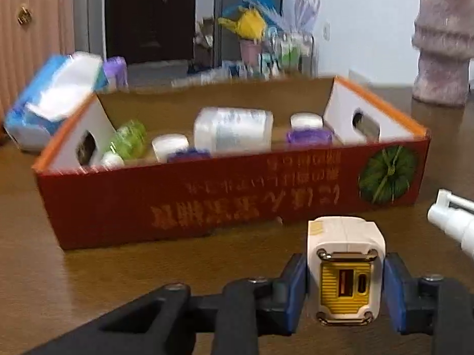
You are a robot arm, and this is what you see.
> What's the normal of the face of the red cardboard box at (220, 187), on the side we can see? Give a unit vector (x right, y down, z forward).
(0.15, 0.49, -0.86)
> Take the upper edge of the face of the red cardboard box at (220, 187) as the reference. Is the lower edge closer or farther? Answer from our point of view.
Farther.
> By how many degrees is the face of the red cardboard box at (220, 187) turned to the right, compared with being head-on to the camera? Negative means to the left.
8
